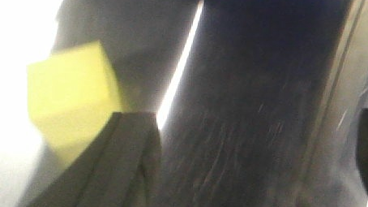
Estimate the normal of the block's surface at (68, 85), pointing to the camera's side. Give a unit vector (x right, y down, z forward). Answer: [-0.07, -0.46, -0.89]
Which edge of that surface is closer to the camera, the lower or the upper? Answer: the lower edge
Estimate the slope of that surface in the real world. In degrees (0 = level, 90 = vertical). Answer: 3°
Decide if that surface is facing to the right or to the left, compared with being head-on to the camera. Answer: to the left
